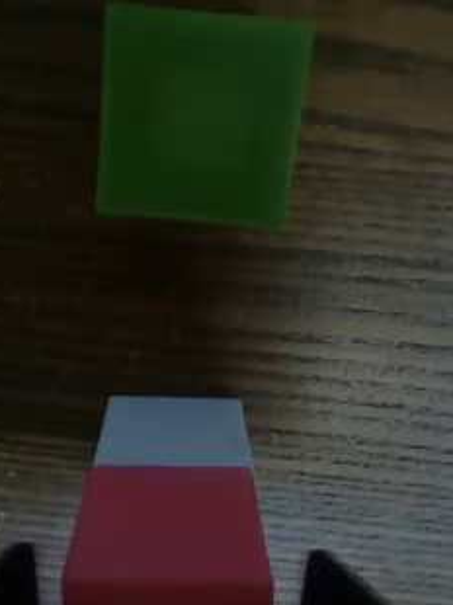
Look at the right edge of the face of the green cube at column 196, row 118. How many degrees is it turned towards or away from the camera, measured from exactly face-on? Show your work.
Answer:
Normal (right, down, forward): x=0.08, y=0.29, z=-0.95
Result: away by 2 degrees
